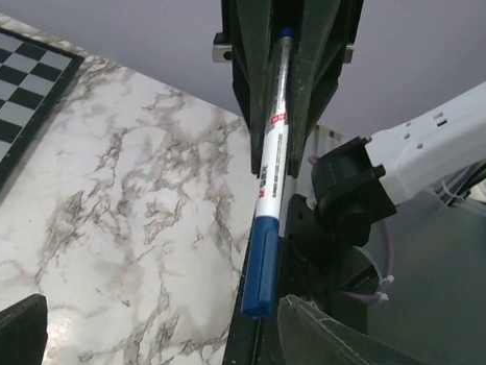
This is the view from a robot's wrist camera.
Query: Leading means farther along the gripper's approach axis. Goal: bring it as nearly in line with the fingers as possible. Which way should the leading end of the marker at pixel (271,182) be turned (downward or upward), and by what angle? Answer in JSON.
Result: {"turn": "down", "degrees": 26}
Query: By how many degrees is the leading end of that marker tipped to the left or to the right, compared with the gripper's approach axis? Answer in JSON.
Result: {"direction": "right", "degrees": 10}
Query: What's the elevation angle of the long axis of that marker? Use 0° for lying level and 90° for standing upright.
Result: 24°
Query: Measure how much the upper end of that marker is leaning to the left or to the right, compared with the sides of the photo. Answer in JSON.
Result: {"direction": "right", "degrees": 6}
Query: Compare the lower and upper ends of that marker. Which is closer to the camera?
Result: The lower end
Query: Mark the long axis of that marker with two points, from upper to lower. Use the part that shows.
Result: (286,28) and (256,318)
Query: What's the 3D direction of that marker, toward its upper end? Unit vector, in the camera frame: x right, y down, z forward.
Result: (0.10, -0.90, 0.42)
